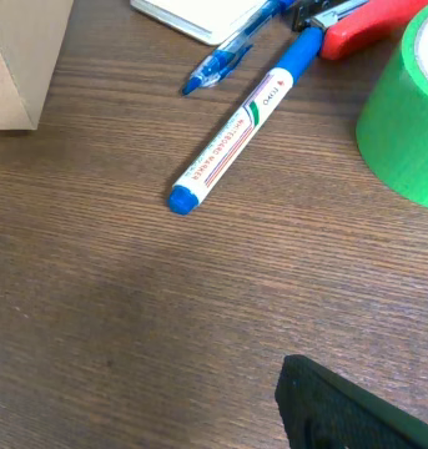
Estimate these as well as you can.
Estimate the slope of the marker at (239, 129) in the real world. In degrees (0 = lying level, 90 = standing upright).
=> 0°
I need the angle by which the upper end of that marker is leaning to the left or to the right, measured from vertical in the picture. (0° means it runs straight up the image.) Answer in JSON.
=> {"direction": "right", "degrees": 39}
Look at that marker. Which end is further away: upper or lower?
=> the upper end
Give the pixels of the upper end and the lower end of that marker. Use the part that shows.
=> (321, 29) and (172, 210)
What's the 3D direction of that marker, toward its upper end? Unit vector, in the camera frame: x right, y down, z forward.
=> x=0.54, y=-0.72, z=0.44
